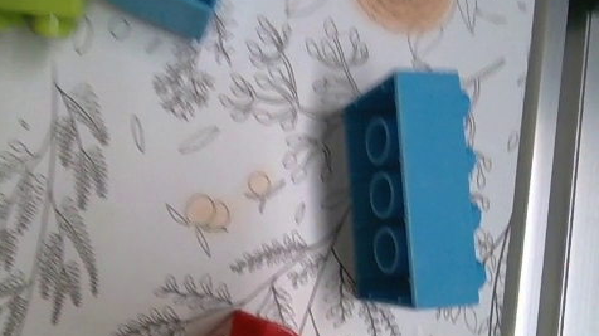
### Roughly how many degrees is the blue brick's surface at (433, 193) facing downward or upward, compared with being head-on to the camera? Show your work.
Normal (right, down, forward): [0.37, -0.18, -0.91]
Result: Upward by 9°.

